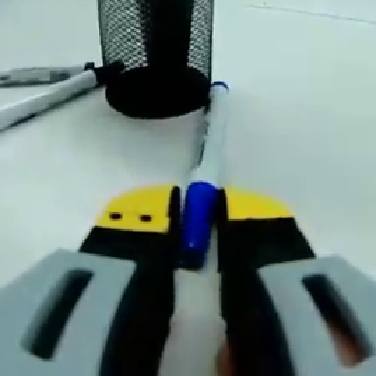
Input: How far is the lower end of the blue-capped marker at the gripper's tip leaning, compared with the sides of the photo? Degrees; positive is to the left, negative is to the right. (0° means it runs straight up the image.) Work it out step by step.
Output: Ends: lower (190, 269); upper (222, 82)
Result: 10
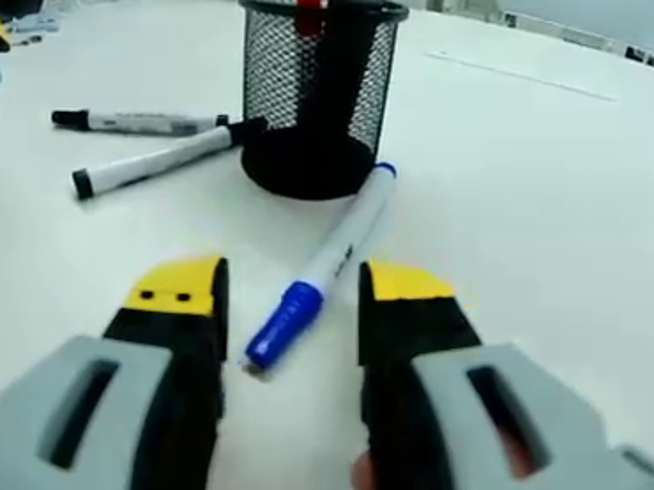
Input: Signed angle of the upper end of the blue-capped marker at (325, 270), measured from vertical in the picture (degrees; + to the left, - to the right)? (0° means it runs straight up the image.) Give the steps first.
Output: Ends: upper (392, 166); lower (249, 368)
Result: -35
